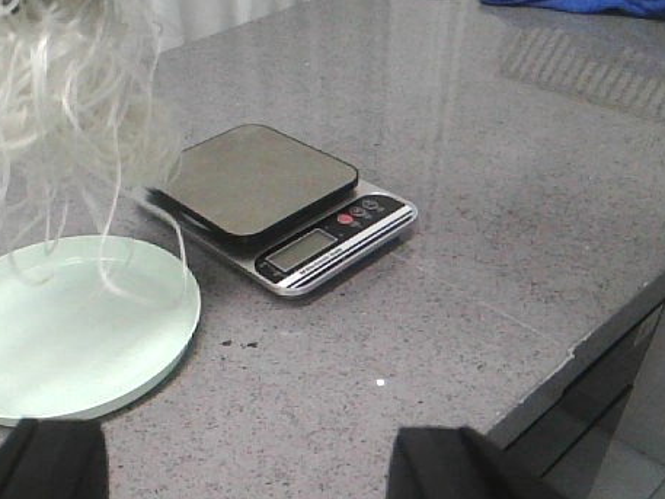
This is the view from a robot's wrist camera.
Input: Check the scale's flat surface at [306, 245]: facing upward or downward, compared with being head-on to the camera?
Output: up
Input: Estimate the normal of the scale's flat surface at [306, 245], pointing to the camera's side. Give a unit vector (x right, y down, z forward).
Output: (0.11, -0.76, -0.64)
